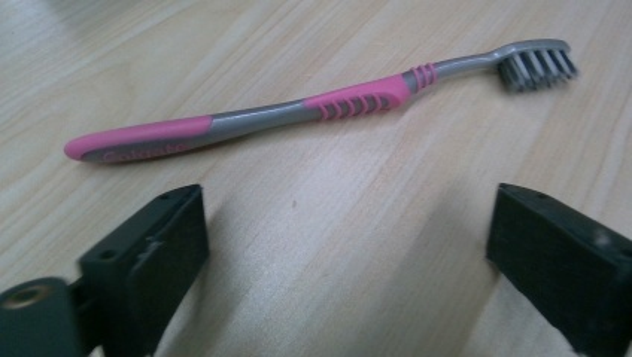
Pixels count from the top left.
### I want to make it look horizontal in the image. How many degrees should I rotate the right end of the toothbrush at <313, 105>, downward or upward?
Turn it 13 deg downward.

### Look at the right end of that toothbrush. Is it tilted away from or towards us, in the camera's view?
Away from us.

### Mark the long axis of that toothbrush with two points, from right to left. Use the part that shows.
<577, 44> and <69, 163>

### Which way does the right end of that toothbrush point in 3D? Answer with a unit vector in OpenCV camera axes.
x=0.96, y=-0.25, z=0.13

